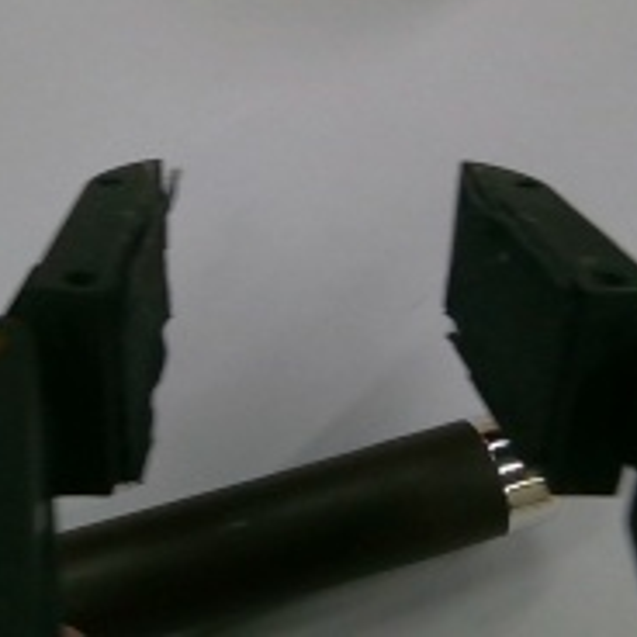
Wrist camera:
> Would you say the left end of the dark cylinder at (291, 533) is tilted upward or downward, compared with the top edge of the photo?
Down.
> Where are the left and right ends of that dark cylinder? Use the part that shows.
(62, 598) and (512, 470)
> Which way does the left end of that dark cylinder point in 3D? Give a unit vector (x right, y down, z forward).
(-0.95, 0.24, -0.19)
